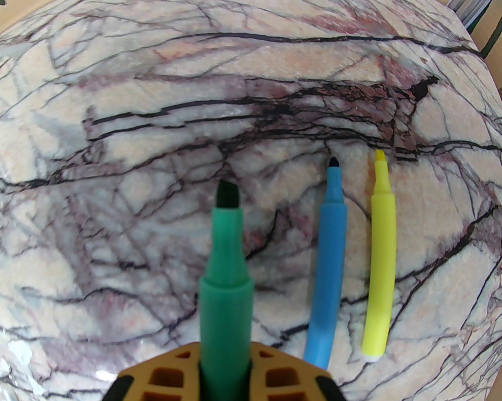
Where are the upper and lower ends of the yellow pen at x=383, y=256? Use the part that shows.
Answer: x=378, y=149 and x=370, y=361
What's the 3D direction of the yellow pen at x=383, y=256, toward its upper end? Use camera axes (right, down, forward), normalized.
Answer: [0.03, -0.98, 0.18]
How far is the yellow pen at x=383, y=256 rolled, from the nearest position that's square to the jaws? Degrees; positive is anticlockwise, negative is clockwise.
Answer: -4
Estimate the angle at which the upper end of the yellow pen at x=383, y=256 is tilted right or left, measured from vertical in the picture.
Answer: 2 deg right
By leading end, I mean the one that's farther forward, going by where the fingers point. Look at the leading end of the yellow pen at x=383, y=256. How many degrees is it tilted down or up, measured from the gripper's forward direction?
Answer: 53 deg up
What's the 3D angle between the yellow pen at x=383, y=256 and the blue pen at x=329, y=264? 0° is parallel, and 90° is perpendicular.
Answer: 3 deg
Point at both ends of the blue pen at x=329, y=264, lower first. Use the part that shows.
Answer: x=313, y=368 and x=332, y=157
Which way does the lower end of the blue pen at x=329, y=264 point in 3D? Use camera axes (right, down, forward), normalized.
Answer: [-0.07, 0.98, -0.18]
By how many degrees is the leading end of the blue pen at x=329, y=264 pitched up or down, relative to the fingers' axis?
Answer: 53 deg up
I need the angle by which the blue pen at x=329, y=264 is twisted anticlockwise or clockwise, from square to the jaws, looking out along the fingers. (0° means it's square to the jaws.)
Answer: 7 deg clockwise
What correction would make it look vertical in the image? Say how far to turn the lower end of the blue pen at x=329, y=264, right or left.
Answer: Turn it 5 deg right
